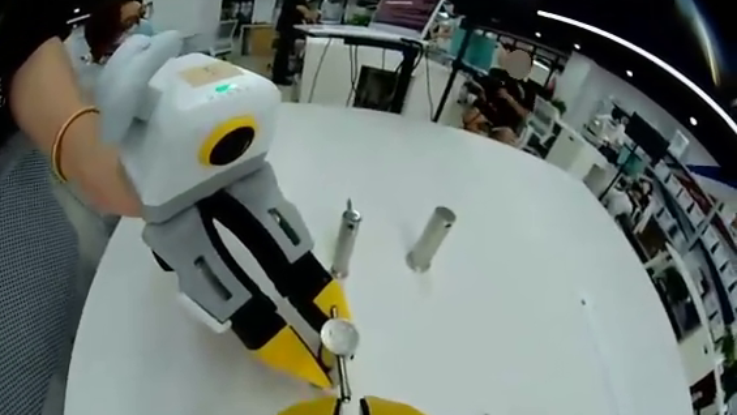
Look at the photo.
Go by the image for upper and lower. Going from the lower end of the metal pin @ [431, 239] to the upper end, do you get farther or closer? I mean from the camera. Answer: closer
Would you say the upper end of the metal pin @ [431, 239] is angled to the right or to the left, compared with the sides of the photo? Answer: to the right
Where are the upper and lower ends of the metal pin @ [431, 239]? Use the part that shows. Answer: [447, 208] and [413, 269]
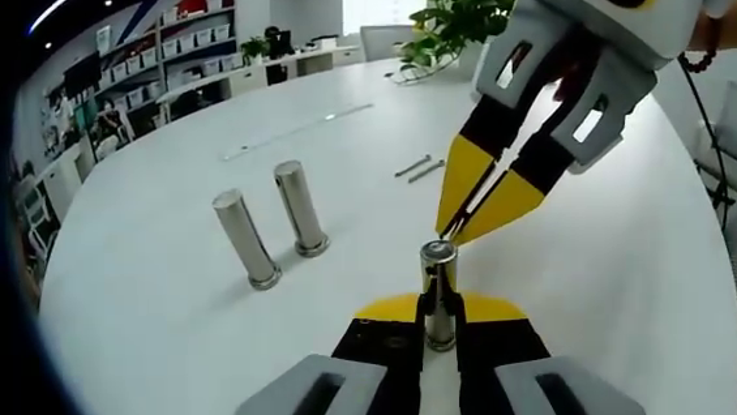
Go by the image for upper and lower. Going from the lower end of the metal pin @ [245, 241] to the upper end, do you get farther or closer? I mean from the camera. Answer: closer
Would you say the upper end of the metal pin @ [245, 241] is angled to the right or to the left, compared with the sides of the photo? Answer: to the left
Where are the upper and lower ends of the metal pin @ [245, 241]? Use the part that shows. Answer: [223, 192] and [271, 287]
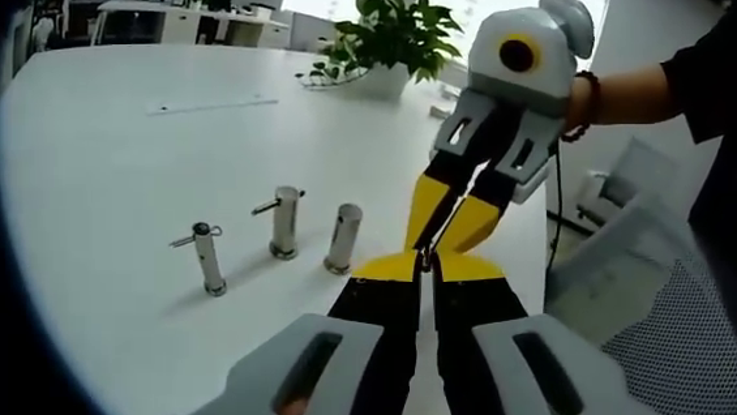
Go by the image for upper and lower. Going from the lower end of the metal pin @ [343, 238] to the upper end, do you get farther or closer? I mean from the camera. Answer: closer
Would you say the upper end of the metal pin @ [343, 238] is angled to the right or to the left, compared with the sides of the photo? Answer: to the right
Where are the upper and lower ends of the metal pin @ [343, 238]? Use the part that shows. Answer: [353, 204] and [334, 273]
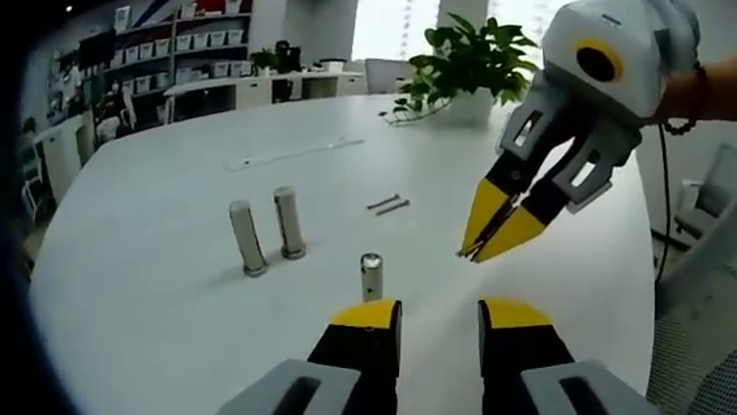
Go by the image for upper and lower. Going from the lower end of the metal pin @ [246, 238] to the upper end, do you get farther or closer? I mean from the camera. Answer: closer
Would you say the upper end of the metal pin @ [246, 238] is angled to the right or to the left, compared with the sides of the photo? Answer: to the left
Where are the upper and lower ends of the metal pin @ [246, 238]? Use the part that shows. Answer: [236, 200] and [259, 275]
